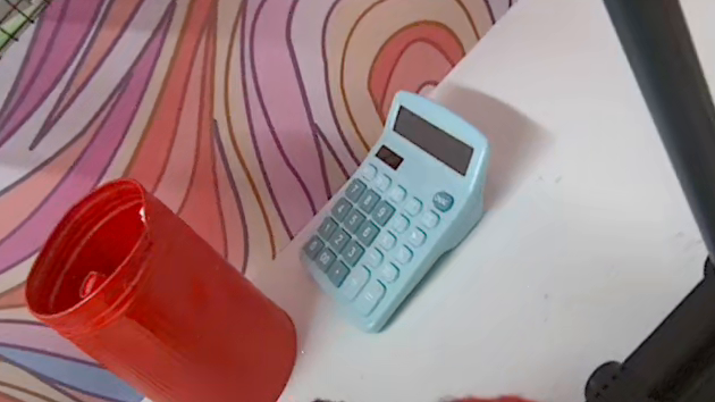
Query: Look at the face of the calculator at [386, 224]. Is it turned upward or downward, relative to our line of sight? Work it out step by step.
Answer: Normal (right, down, forward): x=-0.65, y=-0.47, z=-0.60
Result: Up
